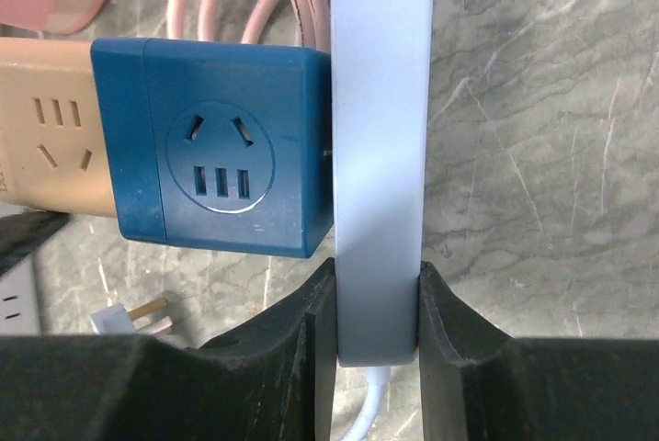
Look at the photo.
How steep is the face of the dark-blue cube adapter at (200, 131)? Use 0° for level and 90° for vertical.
17°
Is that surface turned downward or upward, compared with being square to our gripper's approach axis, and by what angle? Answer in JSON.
{"direction": "up", "degrees": 33}
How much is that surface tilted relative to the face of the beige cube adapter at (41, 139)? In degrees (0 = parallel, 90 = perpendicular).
3°
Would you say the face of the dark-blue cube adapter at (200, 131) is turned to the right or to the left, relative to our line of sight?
left
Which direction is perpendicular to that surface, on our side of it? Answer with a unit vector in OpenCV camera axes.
(-0.26, 0.30, -0.92)
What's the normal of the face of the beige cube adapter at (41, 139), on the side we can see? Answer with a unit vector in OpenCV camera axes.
(-0.31, 0.31, -0.90)
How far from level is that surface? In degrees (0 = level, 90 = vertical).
15°
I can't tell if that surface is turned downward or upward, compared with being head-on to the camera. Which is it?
down
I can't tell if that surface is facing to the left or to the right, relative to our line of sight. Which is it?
left
